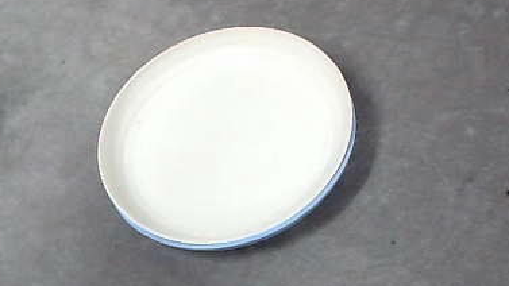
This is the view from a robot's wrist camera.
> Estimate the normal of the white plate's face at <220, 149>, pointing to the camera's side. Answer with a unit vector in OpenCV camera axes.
x=-0.24, y=-0.59, z=-0.78
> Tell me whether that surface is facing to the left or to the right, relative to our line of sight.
To the left.
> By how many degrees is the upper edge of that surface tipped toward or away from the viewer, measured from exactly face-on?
Away from the viewer by 37°.
